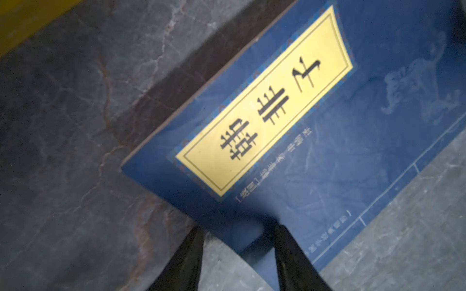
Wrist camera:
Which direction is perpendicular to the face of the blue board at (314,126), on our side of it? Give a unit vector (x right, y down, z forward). x=0.21, y=0.23, z=-0.95
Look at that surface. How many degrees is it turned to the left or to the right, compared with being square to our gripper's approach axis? to the right by 12°
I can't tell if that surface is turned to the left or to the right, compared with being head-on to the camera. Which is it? to the right
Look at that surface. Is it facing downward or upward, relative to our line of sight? downward
